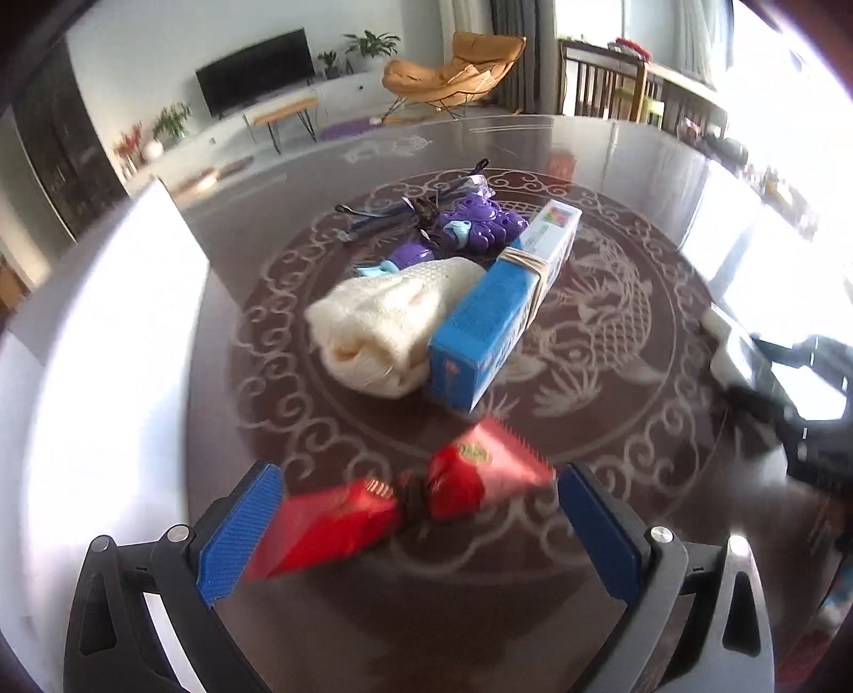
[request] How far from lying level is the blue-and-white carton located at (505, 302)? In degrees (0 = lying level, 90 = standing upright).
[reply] 1 degree
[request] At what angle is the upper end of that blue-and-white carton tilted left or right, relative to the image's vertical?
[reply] 35 degrees right
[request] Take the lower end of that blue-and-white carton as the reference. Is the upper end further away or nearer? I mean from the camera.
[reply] Further away
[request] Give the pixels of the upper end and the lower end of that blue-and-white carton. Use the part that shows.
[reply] (572, 204) and (435, 400)
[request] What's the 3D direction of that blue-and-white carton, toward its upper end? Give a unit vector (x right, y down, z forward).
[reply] x=0.57, y=-0.71, z=0.42
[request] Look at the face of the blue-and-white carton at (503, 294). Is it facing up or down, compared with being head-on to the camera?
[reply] Up
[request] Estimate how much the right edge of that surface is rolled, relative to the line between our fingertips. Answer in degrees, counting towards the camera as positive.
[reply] 5
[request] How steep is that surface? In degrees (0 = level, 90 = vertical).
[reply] 2 degrees
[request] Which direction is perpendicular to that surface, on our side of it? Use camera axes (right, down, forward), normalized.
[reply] x=-0.05, y=-0.59, z=-0.81
